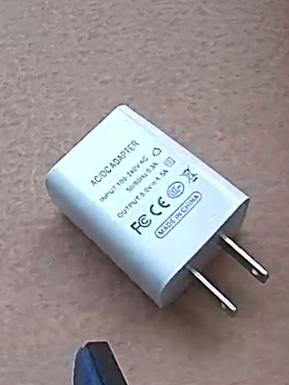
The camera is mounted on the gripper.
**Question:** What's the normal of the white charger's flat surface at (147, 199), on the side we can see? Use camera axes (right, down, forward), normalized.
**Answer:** (-0.09, -0.44, -0.90)

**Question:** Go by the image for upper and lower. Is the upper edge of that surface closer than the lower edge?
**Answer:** no

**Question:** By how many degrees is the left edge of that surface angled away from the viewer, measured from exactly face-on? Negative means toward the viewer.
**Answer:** 5

